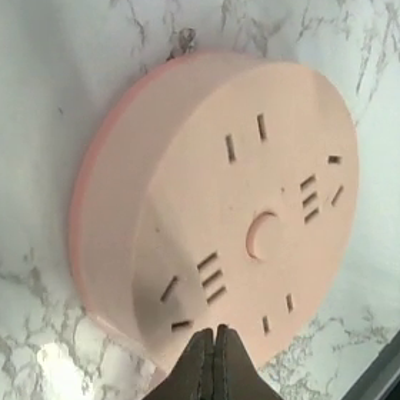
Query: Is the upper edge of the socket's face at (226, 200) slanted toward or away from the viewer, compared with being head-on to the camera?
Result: Toward.
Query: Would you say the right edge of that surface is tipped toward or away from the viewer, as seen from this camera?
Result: Away.
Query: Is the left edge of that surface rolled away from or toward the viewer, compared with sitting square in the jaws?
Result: Toward.
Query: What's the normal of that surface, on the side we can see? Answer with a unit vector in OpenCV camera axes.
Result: [0.67, 0.26, -0.69]
